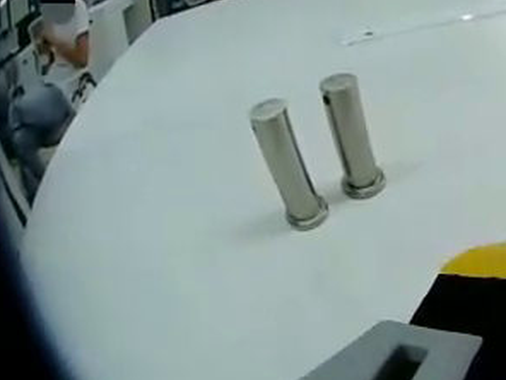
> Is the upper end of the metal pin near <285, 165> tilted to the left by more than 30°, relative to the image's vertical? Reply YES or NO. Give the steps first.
Ends: upper <264, 101>; lower <312, 228>
Result: NO
